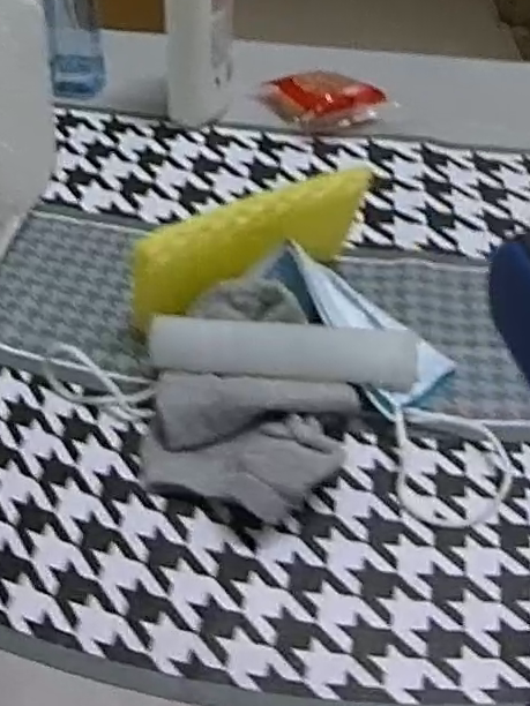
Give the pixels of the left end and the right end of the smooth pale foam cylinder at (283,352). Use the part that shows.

(149,336) and (418,360)

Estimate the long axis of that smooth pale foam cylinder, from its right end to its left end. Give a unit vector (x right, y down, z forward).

[-0.99, -0.11, 0.03]

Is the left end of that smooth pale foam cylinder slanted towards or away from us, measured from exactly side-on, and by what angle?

0 deg.

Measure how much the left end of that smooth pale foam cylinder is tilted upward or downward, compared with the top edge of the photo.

Up by 5 deg.

